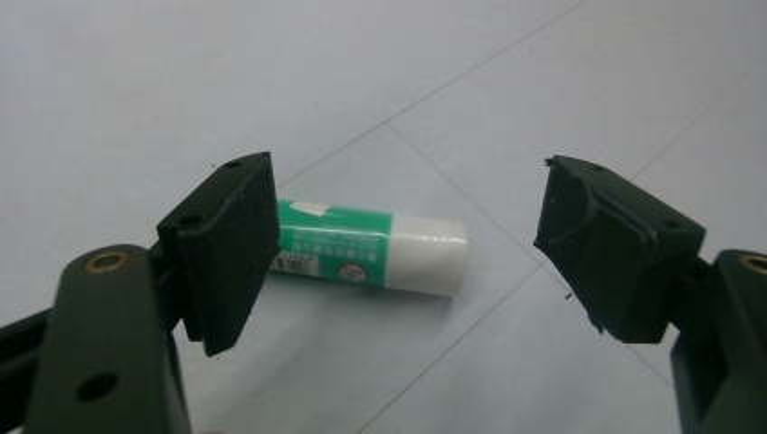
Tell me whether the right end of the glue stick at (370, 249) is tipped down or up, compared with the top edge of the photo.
down
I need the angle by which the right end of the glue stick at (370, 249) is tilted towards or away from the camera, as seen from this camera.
towards by 2°
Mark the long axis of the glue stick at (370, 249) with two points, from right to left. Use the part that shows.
(465, 266) and (274, 231)
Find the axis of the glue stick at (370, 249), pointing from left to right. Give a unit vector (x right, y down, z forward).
(0.98, 0.18, -0.01)
